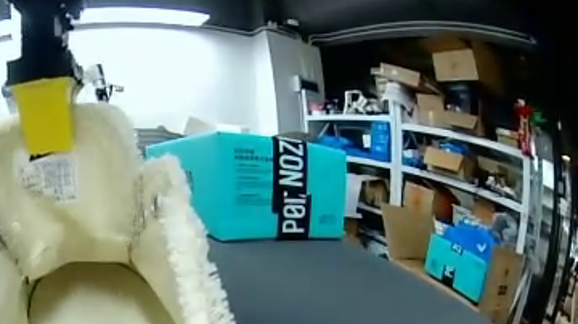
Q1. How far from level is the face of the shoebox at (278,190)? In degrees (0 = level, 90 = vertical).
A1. 88°

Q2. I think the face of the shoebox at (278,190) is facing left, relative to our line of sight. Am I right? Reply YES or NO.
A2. NO

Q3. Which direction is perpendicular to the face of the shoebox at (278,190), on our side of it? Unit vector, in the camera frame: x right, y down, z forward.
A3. x=0.60, y=0.03, z=-0.80

